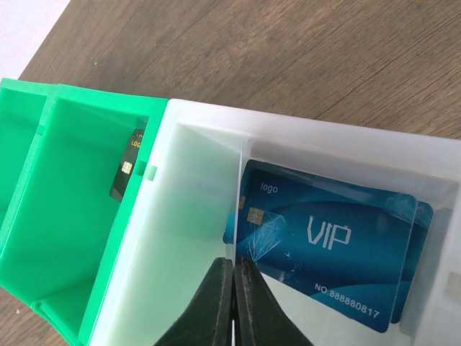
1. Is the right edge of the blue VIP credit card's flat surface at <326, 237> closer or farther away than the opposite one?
closer
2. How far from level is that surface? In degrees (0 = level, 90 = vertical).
2°
